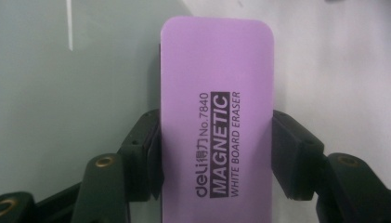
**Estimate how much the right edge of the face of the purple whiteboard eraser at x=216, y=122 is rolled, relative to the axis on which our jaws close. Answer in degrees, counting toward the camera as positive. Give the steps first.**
Normal (right, down, forward): (0.10, -0.04, -0.99)
Line between the fingertips: (1.00, 0.00, 0.01)
Result: -5

